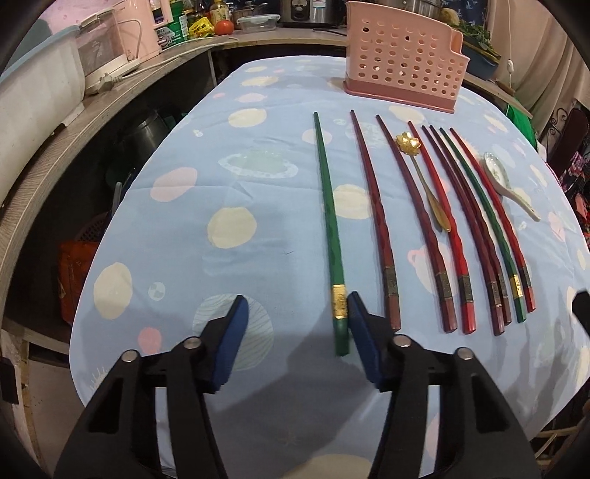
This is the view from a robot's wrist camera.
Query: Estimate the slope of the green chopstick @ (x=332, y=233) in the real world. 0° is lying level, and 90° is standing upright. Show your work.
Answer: Ends: upper (x=315, y=112); lower (x=342, y=356)
Axis, lower to upper (right, down, forward): x=-0.01, y=-0.86, z=0.51
Up: x=-0.04, y=-0.52, z=-0.86
Result: 0 deg
